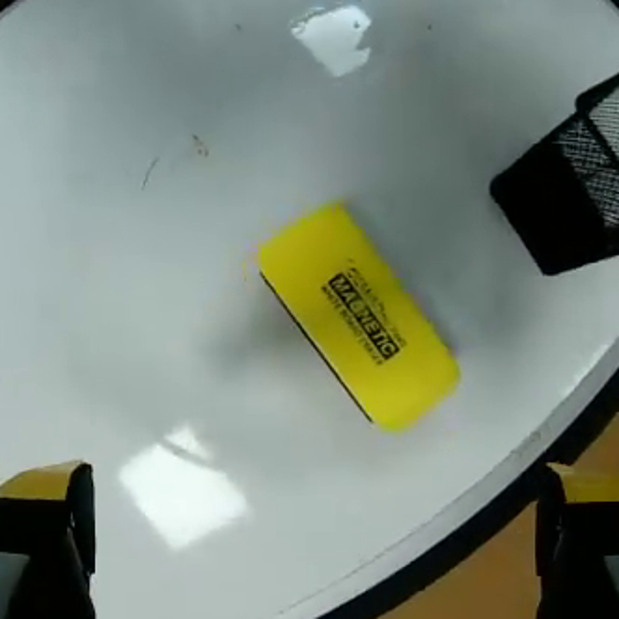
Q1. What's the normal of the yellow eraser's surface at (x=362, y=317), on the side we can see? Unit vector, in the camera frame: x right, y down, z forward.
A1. x=0.03, y=-0.10, z=-0.99

